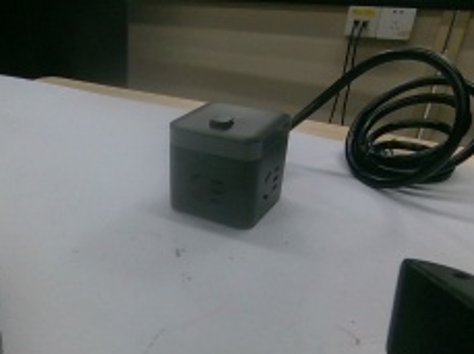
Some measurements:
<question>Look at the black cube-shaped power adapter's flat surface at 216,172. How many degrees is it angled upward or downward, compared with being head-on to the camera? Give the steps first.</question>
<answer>Normal (right, down, forward): (-0.40, 0.35, -0.85)
Result: downward by 23°</answer>
